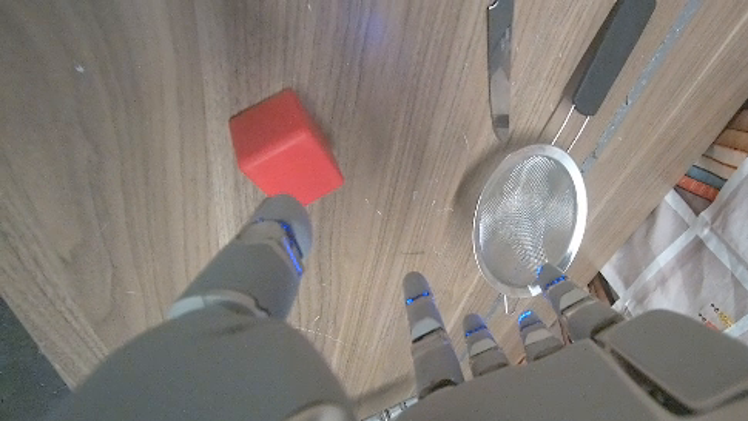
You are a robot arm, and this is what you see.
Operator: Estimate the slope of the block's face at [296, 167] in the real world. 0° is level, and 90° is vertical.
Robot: 6°
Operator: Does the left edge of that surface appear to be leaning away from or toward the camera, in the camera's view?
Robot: toward
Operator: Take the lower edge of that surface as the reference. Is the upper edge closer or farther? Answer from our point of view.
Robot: closer
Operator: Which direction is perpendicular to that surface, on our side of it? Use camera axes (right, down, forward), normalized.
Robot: x=0.33, y=0.58, z=-0.75
